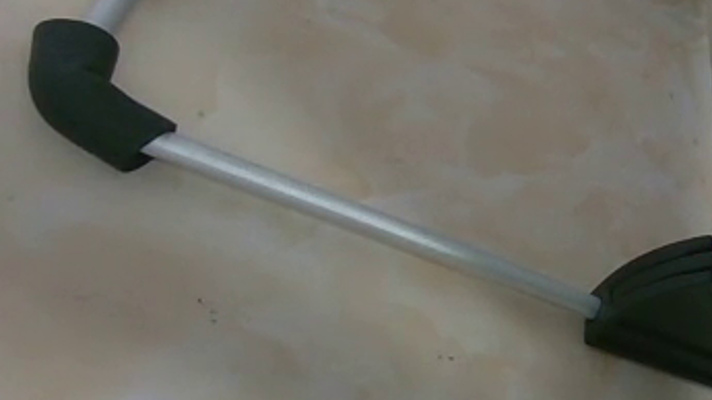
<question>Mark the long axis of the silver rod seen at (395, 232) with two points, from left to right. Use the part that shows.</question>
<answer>(149, 141) and (599, 307)</answer>
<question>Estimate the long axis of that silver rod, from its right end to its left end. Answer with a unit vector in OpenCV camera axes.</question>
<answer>x=-0.92, y=-0.38, z=-0.11</answer>
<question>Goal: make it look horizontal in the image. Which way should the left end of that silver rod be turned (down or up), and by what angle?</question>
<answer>turn it 20° down</answer>
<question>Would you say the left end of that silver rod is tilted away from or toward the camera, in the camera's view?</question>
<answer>toward the camera</answer>
